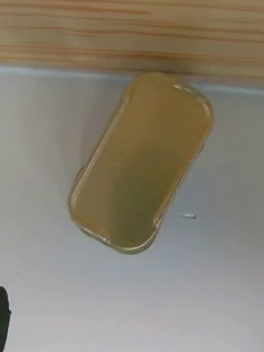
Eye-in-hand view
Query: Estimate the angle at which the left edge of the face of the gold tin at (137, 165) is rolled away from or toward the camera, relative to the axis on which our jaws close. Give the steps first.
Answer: Normal (right, down, forward): [-0.02, -0.17, -0.99]
Line between the fingertips: [1.00, 0.00, -0.02]
Result: 0 degrees.
